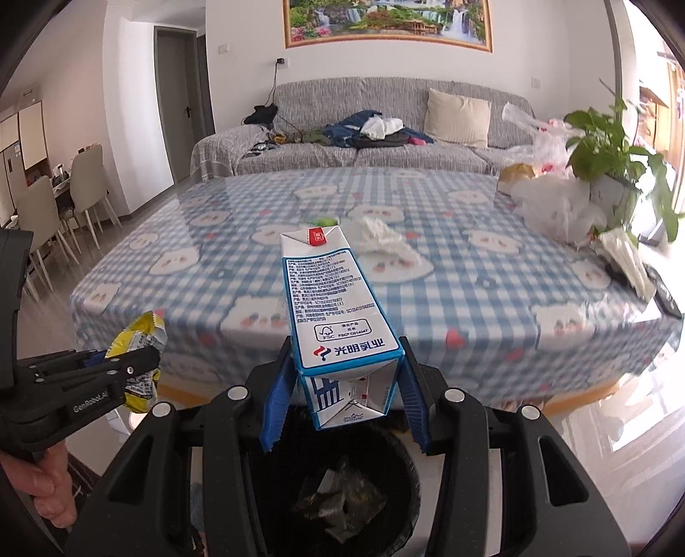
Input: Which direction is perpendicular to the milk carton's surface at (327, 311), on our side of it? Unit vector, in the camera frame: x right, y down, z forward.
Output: x=-0.01, y=-0.76, z=-0.65
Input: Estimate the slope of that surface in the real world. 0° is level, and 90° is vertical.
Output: 3°
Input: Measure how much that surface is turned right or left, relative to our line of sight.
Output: 4° left
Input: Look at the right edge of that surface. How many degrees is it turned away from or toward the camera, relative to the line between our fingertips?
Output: 0°
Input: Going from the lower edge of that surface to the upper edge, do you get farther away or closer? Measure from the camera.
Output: farther away
